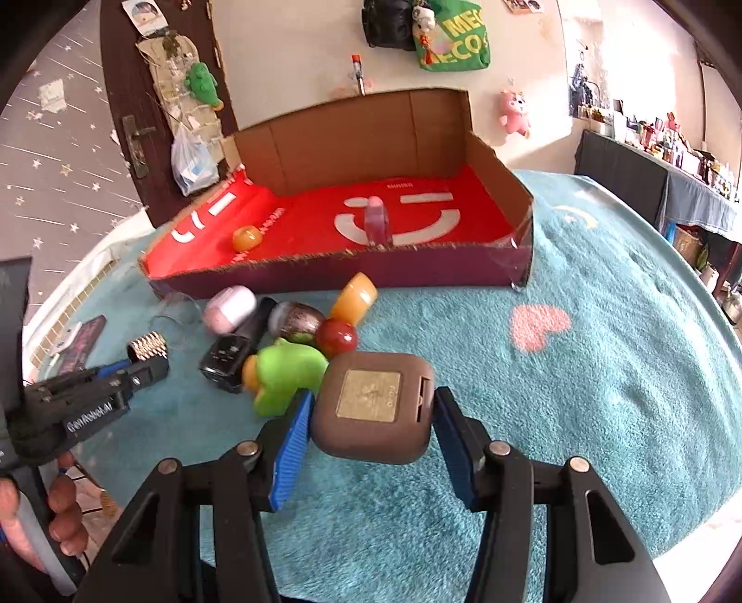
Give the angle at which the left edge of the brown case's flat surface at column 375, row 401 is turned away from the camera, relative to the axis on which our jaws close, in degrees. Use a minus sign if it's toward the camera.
8

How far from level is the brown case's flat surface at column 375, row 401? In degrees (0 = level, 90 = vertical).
4°

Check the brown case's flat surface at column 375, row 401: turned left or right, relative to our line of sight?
Left

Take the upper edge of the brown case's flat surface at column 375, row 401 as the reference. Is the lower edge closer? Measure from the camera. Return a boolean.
True

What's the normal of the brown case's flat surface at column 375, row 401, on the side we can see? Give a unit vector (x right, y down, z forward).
(-0.14, -0.70, -0.70)

